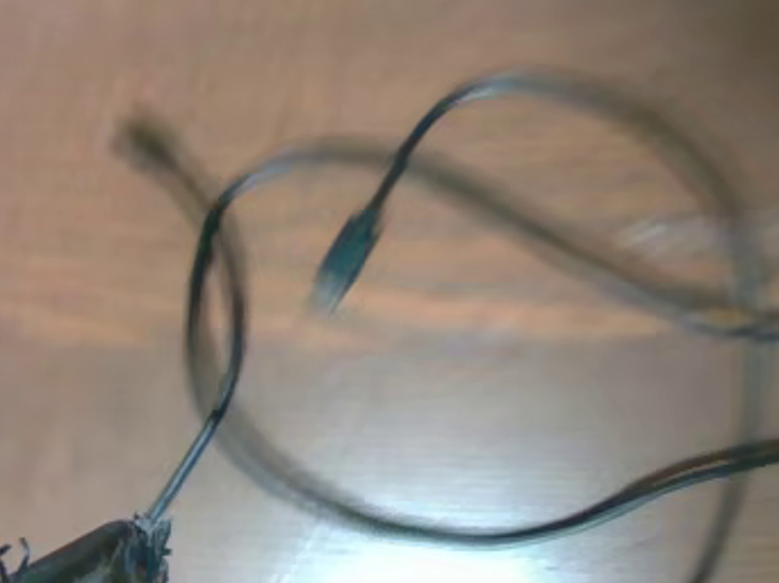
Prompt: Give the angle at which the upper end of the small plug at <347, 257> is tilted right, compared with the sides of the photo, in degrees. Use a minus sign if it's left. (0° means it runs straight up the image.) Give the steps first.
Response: Ends: upper <376, 206>; lower <317, 309>
Result: 30

